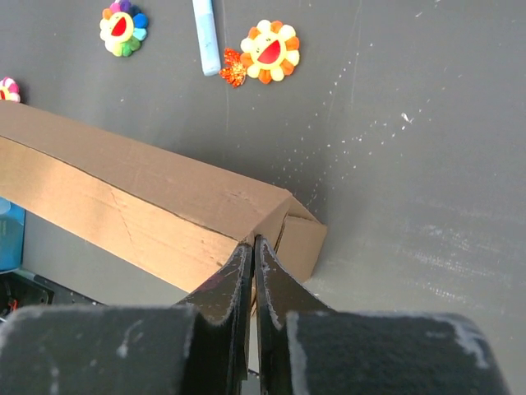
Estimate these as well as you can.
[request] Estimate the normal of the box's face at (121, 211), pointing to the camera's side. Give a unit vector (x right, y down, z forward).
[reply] x=-0.49, y=0.35, z=-0.80
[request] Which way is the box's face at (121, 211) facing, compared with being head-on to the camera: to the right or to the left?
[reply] Left
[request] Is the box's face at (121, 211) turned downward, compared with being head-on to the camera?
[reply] Yes
